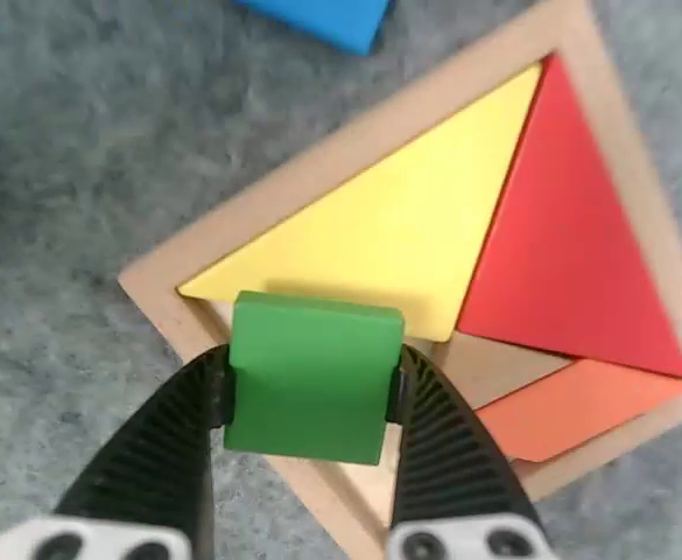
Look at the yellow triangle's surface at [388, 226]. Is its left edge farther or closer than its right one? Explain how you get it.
Normal (right, down, forward): (0.12, 0.33, -0.94)
Result: Closer
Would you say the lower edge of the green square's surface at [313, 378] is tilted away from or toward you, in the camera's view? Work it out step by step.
Normal (right, down, forward): (0.08, 0.27, -0.96)
Result: Away
